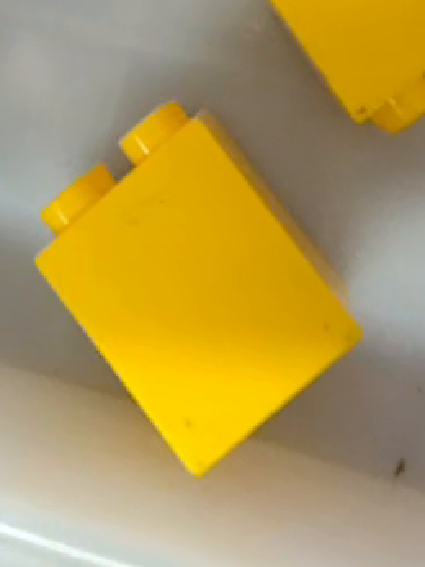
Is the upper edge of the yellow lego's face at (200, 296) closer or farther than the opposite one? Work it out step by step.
Normal (right, down, forward): [-0.05, 0.16, -0.99]
Result: Closer

